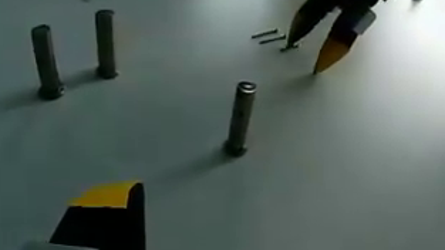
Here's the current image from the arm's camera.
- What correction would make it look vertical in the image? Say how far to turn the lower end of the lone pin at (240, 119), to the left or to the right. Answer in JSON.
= {"turn": "right", "degrees": 11}
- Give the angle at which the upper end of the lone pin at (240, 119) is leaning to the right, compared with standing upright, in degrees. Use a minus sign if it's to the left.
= 0
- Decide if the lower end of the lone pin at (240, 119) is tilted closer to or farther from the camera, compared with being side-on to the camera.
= Farther
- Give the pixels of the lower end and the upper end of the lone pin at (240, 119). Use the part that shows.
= (233, 157) and (248, 81)
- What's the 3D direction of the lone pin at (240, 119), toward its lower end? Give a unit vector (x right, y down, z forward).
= [-0.11, 0.71, 0.70]
